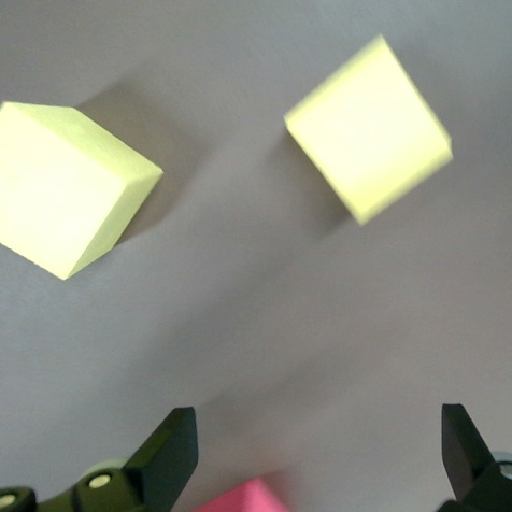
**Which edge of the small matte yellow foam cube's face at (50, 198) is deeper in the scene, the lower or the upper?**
lower

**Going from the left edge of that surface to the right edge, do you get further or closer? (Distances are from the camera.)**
closer

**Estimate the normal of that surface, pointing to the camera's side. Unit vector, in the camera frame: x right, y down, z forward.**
[-0.08, 0.30, -0.95]

